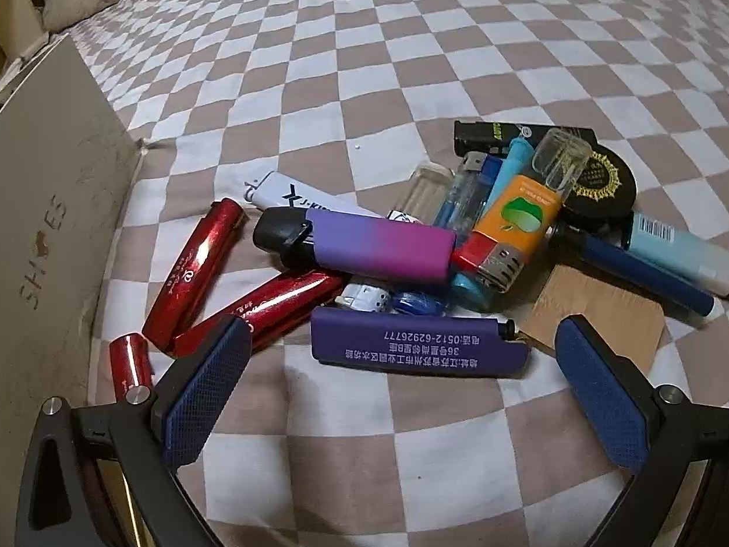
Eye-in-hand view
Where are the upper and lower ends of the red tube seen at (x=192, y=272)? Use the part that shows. (x=235, y=201) and (x=155, y=346)
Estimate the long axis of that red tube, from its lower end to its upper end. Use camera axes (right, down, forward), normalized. [0.38, -0.87, 0.32]
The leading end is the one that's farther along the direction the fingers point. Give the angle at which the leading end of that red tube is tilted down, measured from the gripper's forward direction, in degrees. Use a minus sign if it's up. -44
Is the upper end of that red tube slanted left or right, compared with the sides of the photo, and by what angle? 29° right.
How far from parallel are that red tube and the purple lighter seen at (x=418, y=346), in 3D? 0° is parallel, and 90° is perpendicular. 76°.
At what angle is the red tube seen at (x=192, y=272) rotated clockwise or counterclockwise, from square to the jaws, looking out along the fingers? 27° clockwise.
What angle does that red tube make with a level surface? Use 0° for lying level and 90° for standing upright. 1°.
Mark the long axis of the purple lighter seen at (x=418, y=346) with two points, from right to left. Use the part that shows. (x=529, y=348) and (x=308, y=335)
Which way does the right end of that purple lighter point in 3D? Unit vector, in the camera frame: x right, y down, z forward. [0.97, 0.06, -0.24]
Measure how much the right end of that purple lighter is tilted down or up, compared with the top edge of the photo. 3° down.
